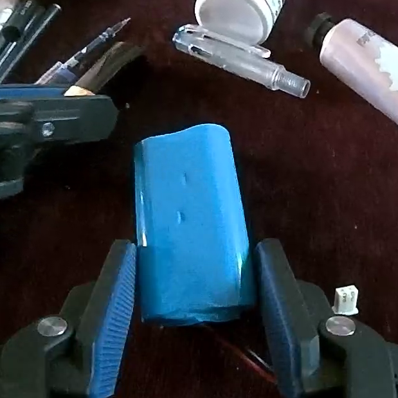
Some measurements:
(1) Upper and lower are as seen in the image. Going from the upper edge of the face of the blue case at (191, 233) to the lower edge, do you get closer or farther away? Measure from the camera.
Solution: Closer.
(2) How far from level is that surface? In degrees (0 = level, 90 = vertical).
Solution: 2°.
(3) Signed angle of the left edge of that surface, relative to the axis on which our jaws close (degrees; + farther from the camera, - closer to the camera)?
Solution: 12
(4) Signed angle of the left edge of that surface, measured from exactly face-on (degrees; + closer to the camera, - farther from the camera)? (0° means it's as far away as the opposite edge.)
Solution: -13
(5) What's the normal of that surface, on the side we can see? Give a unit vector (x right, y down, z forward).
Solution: x=-0.20, y=-0.40, z=-0.90
